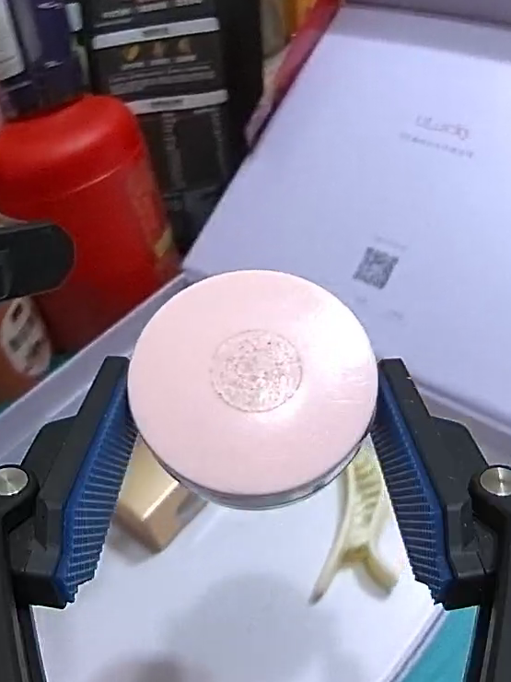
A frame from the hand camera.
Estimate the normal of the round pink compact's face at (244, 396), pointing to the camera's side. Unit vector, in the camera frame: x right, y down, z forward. (-0.03, -0.40, -0.92)
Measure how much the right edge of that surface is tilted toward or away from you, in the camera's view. Toward me by 3 deg.
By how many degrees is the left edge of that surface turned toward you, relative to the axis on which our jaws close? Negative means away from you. -2
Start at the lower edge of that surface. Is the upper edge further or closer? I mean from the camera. Further.
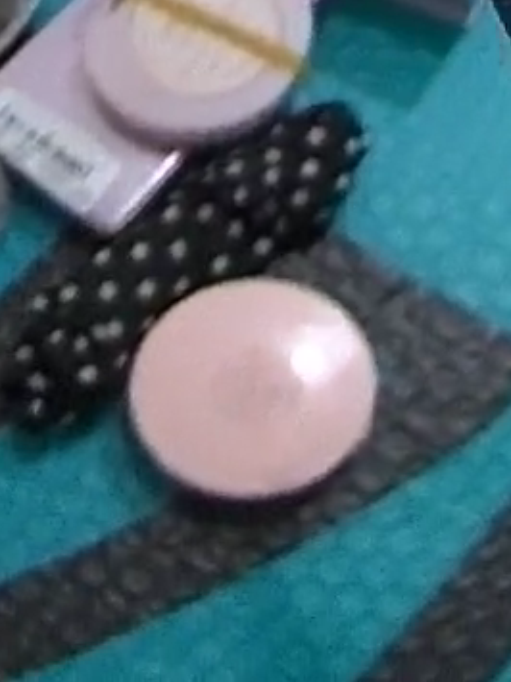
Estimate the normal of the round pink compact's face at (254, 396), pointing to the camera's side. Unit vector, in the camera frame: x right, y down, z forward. (-0.02, -0.20, -0.98)
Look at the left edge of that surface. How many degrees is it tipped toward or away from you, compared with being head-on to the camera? Away from me by 1 deg.
